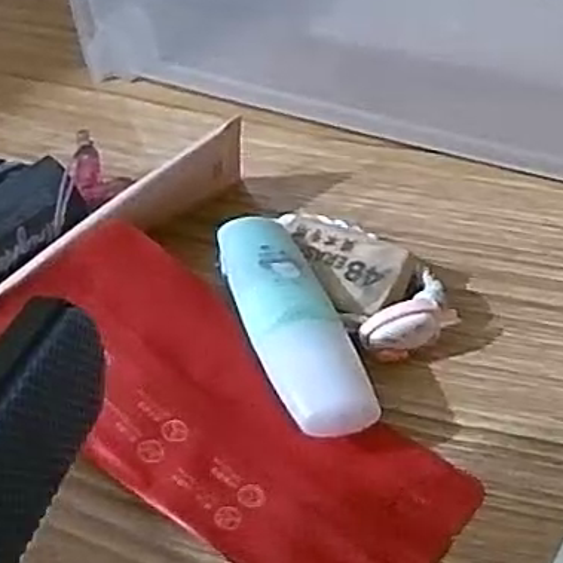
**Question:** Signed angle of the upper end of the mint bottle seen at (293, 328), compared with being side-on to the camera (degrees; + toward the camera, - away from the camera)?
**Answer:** -36

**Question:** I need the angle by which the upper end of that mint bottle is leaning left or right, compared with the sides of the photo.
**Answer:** 28° left.

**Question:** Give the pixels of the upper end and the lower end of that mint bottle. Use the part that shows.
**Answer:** (236, 218) and (352, 436)

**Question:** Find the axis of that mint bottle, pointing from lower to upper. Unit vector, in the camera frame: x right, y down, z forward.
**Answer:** (-0.36, -0.70, 0.62)

